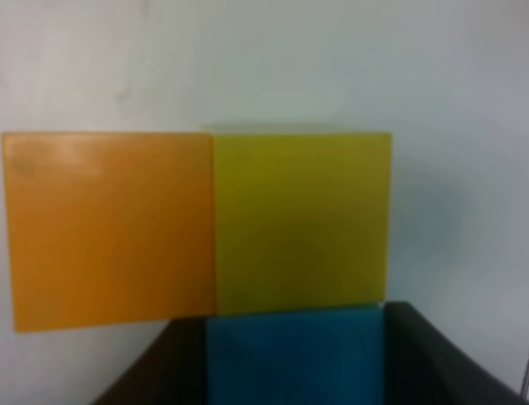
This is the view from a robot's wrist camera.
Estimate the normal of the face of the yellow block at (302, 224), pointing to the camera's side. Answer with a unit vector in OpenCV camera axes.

x=0.19, y=0.15, z=-0.97

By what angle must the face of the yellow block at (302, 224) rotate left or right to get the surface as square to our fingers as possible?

Turn it 10 deg left.

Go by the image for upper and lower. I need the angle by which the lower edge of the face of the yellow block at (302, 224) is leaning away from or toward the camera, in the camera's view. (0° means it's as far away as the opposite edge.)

11 deg away.

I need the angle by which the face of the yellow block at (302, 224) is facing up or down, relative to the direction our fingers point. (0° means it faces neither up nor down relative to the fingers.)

14 deg up.

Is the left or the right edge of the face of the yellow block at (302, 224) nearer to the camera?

Left.

